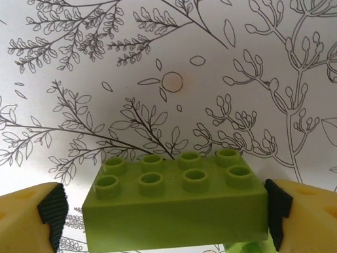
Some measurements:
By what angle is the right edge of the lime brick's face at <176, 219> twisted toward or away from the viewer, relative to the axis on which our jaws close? 2° away from the viewer.
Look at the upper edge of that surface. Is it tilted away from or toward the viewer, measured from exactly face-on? Toward the viewer.
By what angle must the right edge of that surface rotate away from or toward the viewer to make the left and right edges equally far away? Turn it 6° toward the viewer.
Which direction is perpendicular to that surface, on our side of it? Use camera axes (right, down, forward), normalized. x=0.06, y=0.29, z=-0.95
